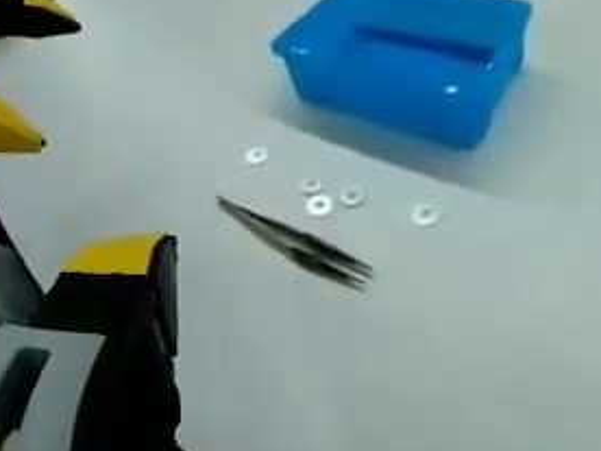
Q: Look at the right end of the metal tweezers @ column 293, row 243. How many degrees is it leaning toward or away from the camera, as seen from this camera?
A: toward by 32°
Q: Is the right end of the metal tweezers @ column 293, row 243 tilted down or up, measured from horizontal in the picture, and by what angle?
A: down by 28°
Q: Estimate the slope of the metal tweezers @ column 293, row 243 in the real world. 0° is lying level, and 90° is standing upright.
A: 0°
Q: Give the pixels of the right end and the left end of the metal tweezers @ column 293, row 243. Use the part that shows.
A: column 371, row 281 and column 217, row 199
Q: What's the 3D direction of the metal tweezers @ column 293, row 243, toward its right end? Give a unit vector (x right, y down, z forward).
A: x=0.77, y=0.38, z=-0.52
